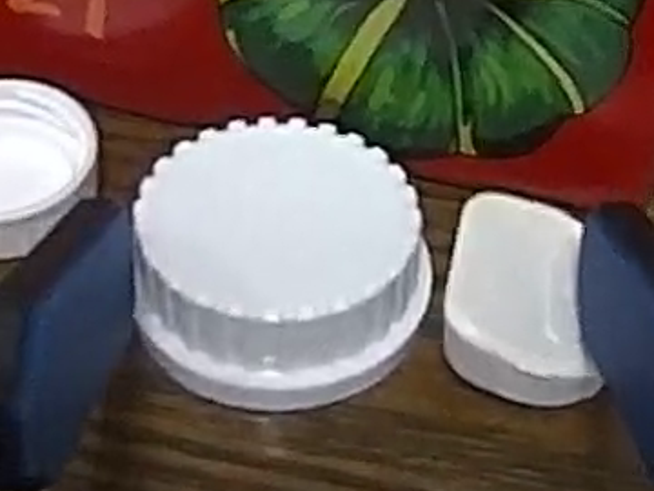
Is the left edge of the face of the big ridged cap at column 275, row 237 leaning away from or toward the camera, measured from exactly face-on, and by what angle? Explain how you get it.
Normal (right, down, forward): (0.00, -0.63, -0.77)
Result: Away from the camera by 2 degrees

